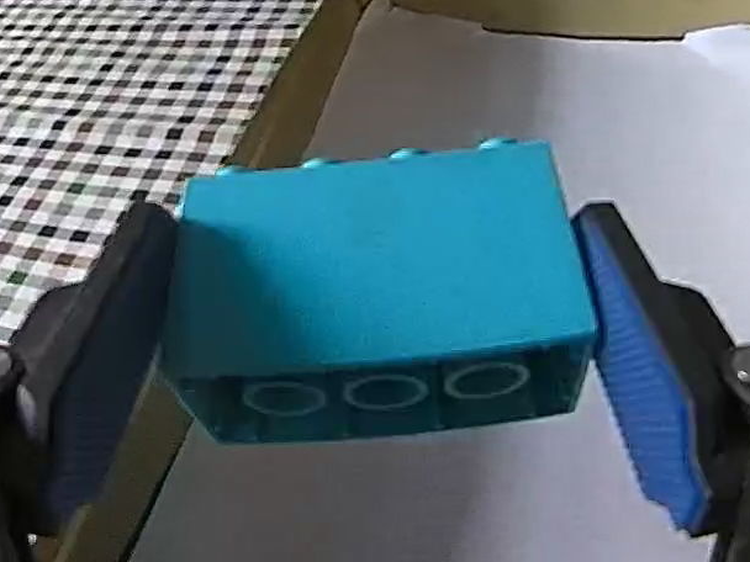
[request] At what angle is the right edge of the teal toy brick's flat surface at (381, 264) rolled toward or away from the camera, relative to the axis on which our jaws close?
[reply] 7° toward
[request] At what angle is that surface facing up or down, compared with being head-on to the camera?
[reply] 30° up
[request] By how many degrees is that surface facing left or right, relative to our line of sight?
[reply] 6° left
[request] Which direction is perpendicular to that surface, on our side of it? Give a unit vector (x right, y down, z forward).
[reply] x=-0.10, y=-0.48, z=-0.87
